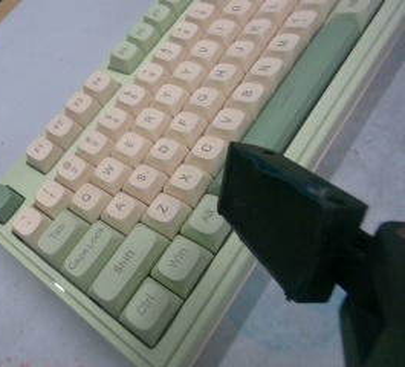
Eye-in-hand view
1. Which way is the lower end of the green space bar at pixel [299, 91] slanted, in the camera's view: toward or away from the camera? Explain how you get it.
Ends: lower [257, 149]; upper [350, 20]
Axis, upper to lower (right, down, forward): [-0.53, 0.75, -0.39]
Result: toward the camera
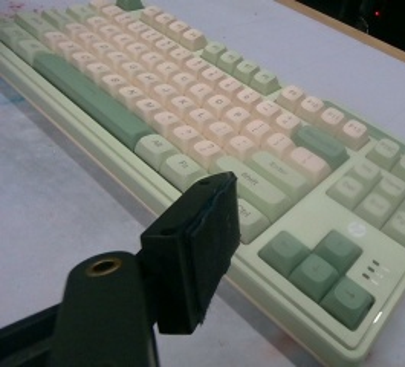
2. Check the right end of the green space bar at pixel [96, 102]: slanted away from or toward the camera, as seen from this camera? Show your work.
Ends: right [144, 140]; left [37, 56]
Axis, left to right (right, down, forward): [0.63, 0.53, -0.57]
Result: toward the camera
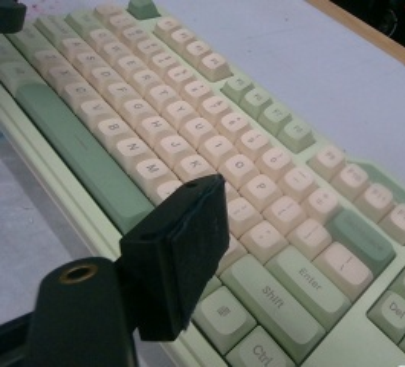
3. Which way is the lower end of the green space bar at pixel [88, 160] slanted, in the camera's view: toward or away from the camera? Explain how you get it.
Ends: lower [137, 224]; upper [27, 83]
Axis, upper to lower (right, down, forward): [0.56, 0.64, -0.53]
Result: toward the camera
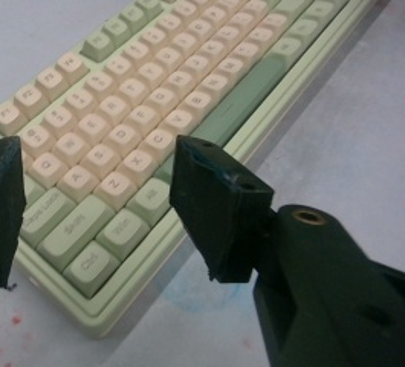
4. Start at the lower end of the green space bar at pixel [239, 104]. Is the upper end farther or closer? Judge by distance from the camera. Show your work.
Ends: upper [281, 59]; lower [203, 143]
Axis, lower to upper (right, down, forward): [0.54, -0.66, 0.53]
Result: farther
